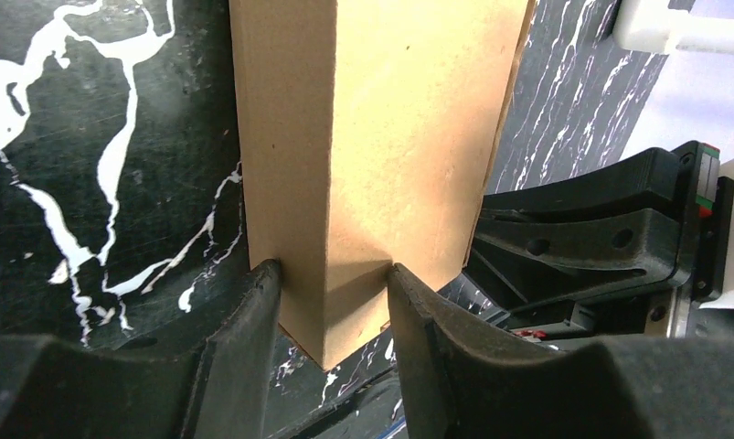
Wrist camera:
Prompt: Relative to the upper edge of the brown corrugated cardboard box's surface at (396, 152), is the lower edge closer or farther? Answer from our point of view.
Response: farther

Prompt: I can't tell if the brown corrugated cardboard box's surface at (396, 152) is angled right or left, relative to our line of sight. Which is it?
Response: right

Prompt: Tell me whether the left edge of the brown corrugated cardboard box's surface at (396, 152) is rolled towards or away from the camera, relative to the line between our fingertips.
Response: towards the camera

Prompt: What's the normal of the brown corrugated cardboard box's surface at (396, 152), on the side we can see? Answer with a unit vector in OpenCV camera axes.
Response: x=0.73, y=0.40, z=-0.56

